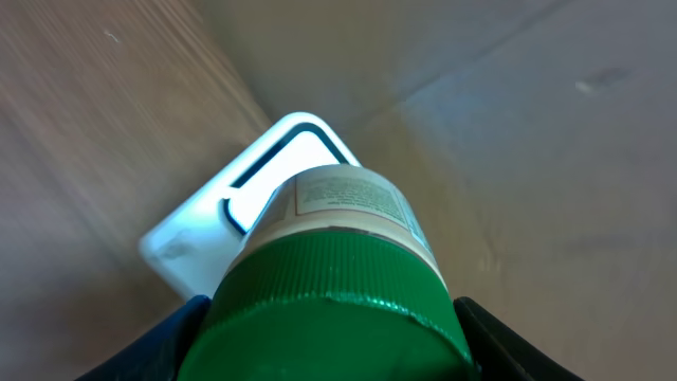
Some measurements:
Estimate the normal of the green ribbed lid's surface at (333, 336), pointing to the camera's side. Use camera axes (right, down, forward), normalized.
x=0.01, y=0.30, z=-0.95
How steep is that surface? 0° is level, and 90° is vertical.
55 degrees.
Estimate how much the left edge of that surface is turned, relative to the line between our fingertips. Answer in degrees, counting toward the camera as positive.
0
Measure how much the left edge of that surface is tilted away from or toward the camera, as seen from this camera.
0 degrees.
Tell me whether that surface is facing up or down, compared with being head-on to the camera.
Down.
